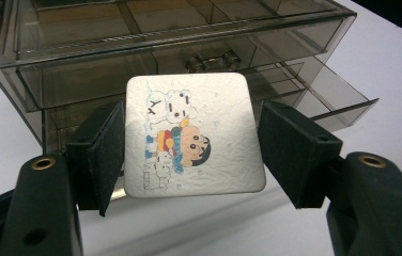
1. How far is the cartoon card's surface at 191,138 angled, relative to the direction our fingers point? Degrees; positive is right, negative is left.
1
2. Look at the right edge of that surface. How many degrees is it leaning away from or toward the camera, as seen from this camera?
5° away from the camera
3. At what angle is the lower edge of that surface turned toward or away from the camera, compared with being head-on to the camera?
18° toward the camera
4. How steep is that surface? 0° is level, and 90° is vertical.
20°
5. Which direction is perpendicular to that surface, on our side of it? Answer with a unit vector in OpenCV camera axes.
(0.12, -0.34, -0.93)
